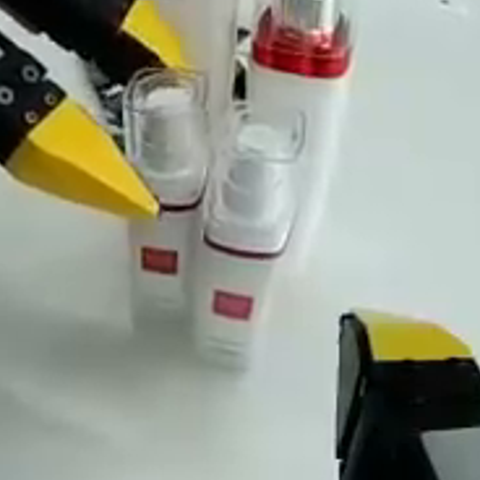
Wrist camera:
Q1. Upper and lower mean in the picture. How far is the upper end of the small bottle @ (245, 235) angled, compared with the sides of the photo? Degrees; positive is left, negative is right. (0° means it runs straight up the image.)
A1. -13

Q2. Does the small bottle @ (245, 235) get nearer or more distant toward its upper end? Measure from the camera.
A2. nearer

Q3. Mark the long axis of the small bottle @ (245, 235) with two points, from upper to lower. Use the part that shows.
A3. (270, 107) and (211, 360)

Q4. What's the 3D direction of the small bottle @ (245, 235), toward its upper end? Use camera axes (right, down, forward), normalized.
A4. (0.15, -0.73, -0.66)

